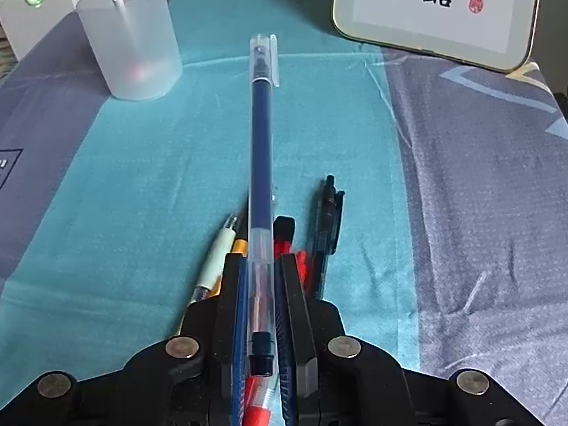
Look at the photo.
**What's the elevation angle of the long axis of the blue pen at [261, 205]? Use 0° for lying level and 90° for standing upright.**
5°

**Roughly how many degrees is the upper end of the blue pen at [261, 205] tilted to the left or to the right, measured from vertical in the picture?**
0°

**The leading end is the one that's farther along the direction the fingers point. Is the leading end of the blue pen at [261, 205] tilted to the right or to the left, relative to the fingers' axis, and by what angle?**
0°

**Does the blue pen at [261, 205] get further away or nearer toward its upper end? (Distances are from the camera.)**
Further away

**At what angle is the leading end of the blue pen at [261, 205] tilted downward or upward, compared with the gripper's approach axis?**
Upward by 35°

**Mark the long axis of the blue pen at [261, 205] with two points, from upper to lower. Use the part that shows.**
[261, 34] and [260, 376]

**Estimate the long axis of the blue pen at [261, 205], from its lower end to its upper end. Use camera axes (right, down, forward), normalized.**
(-0.03, -0.85, 0.53)

